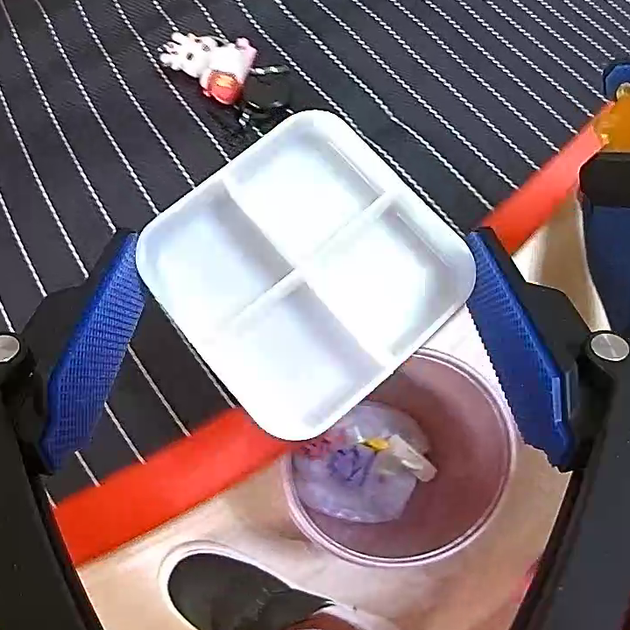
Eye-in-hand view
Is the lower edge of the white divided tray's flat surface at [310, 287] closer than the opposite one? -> yes
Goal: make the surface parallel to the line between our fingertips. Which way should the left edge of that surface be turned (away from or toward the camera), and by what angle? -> turn it 4 deg away from the camera
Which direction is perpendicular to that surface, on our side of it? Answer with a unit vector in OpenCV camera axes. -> x=0.10, y=-0.10, z=-0.99
